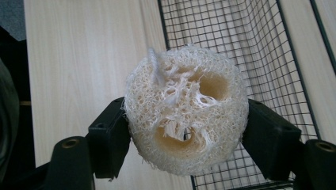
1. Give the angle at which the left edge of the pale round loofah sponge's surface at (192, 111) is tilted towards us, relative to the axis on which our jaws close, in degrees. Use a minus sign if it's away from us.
0
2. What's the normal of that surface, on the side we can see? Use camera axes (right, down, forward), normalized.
[0.01, -0.03, -1.00]
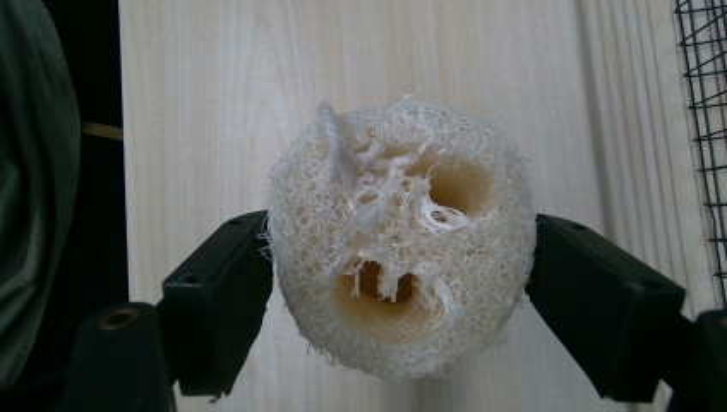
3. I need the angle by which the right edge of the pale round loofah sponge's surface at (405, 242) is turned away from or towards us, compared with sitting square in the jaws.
away from us by 3°
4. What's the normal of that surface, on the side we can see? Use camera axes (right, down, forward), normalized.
[0.07, 0.06, -1.00]
